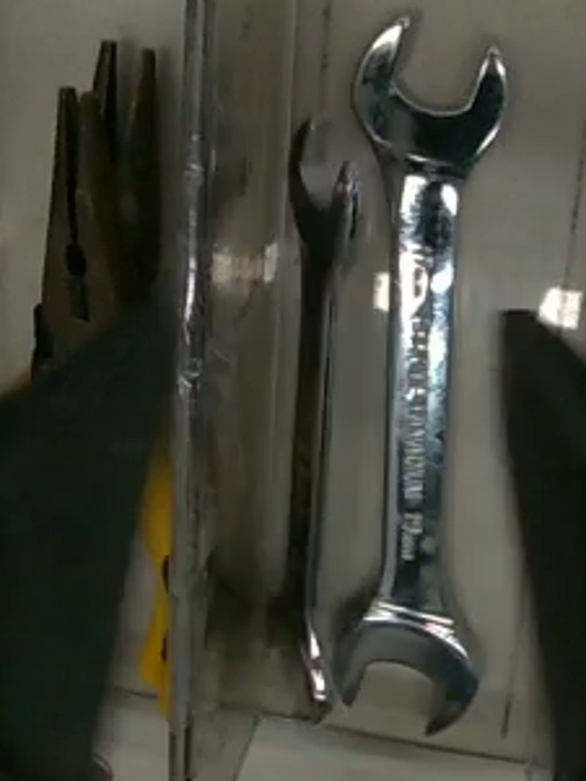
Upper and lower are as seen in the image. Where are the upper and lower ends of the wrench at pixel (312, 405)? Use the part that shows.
(333, 121) and (290, 716)

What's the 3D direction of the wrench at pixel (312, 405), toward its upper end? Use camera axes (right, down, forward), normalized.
(0.05, -0.90, -0.44)

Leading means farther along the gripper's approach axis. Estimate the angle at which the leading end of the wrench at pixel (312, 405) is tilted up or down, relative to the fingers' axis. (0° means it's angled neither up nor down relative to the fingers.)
Up by 55 degrees.

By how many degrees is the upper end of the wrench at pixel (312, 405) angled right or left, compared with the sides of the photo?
Right by 4 degrees.

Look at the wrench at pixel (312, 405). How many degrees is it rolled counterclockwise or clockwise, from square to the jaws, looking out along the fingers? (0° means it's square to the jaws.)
Clockwise by 6 degrees.

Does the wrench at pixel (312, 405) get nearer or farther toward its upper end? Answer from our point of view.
Nearer.

